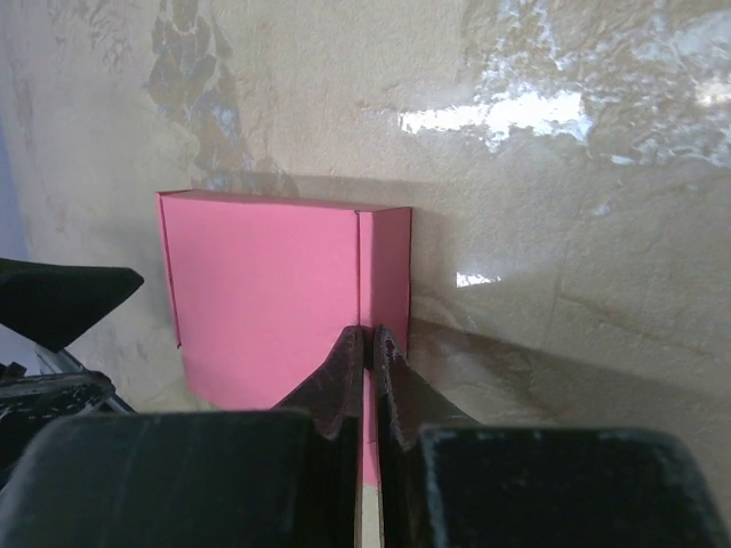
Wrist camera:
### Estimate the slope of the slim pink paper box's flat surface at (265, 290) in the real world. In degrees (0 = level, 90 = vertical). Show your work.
Normal (right, down, forward): [-0.61, 0.21, -0.76]
Up: [-0.69, 0.17, -0.70]
Result: 6°

